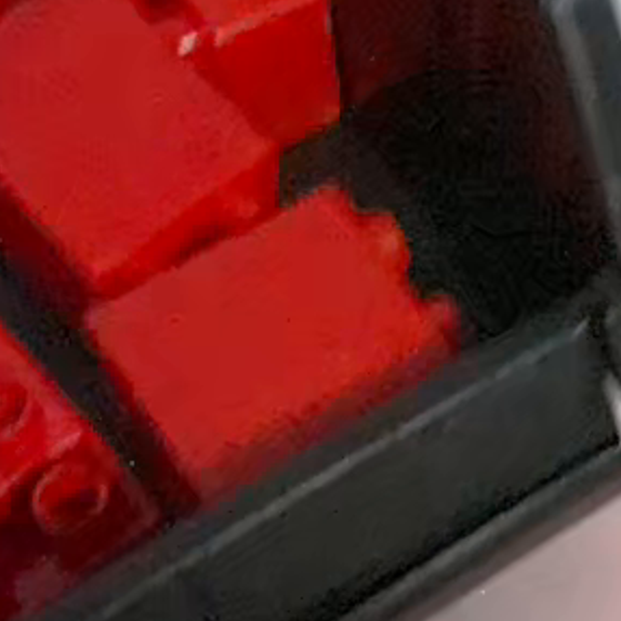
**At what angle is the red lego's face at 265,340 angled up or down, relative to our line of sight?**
29° up

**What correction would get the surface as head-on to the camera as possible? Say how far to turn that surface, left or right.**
turn it 7° right

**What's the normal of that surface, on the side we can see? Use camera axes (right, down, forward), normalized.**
(-0.08, -0.49, -0.87)

